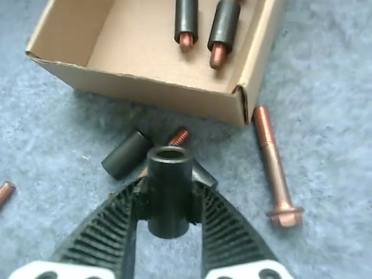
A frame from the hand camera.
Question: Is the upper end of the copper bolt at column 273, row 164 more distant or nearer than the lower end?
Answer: more distant

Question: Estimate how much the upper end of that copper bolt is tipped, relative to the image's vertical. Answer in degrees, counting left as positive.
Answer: 13

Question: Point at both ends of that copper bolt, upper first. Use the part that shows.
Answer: column 259, row 106 and column 287, row 227

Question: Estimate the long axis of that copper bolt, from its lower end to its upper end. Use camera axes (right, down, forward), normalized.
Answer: [-0.09, -0.92, 0.39]

